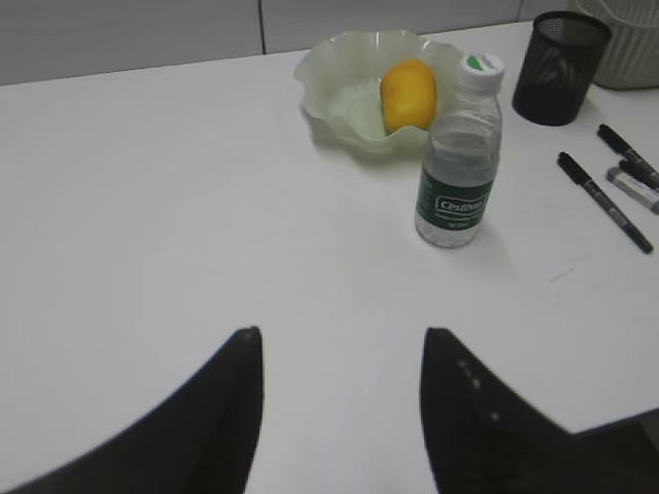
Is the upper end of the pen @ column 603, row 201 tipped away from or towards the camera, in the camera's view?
Away
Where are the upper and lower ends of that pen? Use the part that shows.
column 559, row 154 and column 651, row 252
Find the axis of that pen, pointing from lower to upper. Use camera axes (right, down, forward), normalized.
[-0.27, -0.73, 0.62]
